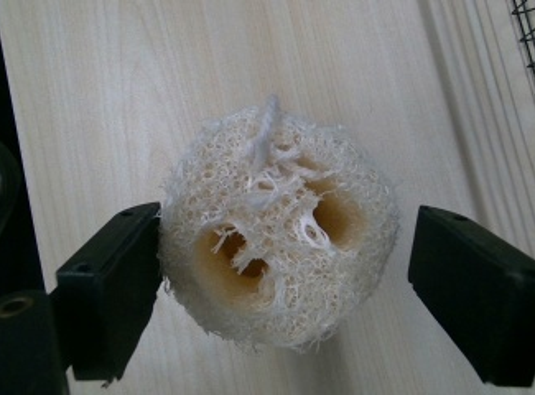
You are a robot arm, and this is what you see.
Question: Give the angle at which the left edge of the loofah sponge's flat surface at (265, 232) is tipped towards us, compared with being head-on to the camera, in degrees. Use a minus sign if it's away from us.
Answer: 0

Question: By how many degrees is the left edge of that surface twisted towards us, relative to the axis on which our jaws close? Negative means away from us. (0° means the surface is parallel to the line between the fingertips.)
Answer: -3

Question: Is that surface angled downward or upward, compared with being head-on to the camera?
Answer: Downward

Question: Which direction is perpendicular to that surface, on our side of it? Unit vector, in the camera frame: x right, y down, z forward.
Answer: [0.00, 0.18, -0.98]

